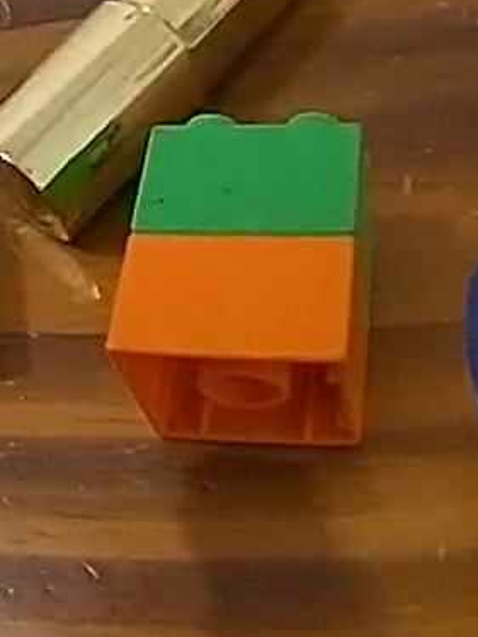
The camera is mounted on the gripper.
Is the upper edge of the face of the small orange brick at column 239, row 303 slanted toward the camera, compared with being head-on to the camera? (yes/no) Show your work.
Normal (right, down, forward): [-0.16, -0.45, -0.88]
Result: no
